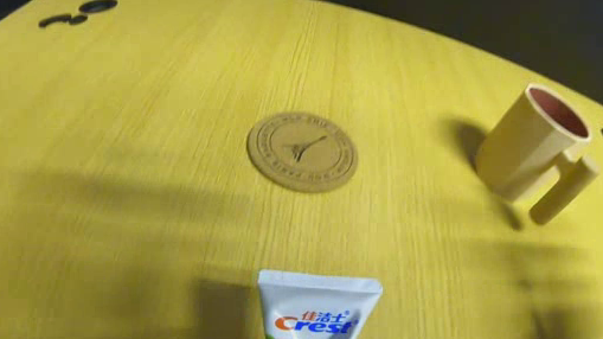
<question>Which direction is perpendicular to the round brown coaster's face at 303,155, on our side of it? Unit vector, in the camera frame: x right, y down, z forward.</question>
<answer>[0.24, -0.63, -0.74]</answer>
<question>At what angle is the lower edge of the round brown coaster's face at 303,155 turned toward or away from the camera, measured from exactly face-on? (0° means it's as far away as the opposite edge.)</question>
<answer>43° toward the camera</answer>
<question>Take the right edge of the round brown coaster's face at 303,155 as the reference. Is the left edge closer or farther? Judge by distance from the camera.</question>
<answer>closer</answer>
